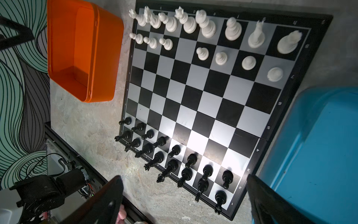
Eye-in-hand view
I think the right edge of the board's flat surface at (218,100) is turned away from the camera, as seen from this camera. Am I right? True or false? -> false
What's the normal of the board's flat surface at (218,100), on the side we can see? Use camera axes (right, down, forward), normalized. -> (-0.47, 0.16, -0.87)
